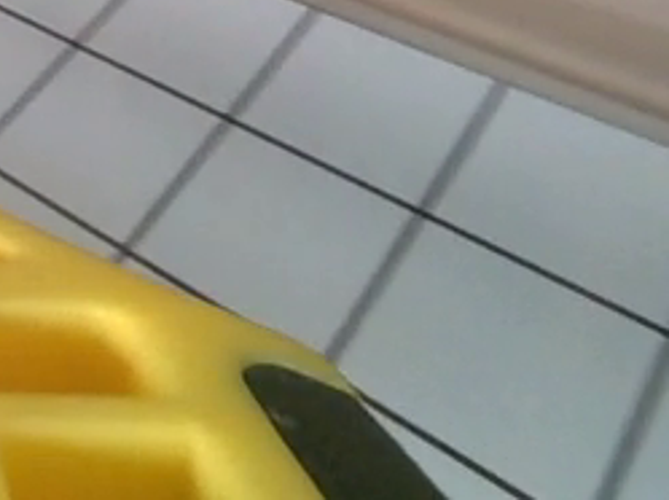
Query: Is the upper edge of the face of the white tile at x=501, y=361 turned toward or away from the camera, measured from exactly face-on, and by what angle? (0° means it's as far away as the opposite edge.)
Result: 30 degrees away
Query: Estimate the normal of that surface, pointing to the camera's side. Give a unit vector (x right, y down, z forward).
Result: [0.08, -0.55, -0.83]
